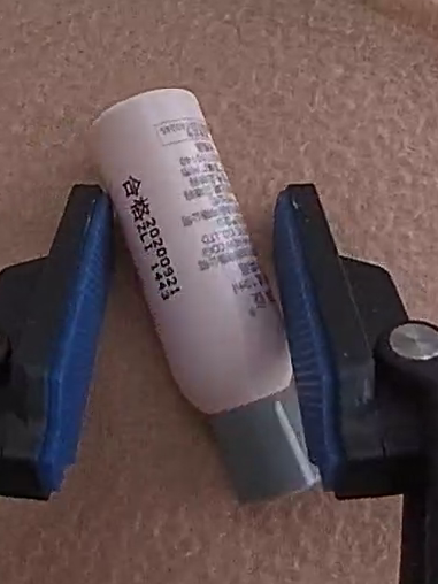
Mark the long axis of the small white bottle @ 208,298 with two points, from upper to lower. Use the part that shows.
143,93 and 276,498

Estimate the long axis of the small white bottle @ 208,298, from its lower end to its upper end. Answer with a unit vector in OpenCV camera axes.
x=-0.31, y=-0.95, z=-0.01

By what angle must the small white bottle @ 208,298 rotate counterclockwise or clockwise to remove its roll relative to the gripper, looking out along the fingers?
turn it 22° CW

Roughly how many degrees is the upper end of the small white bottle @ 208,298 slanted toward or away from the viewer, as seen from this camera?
1° toward

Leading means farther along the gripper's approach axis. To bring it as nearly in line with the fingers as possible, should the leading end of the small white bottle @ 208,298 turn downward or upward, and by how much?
turn it 53° down

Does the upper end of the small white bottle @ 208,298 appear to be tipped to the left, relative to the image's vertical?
yes

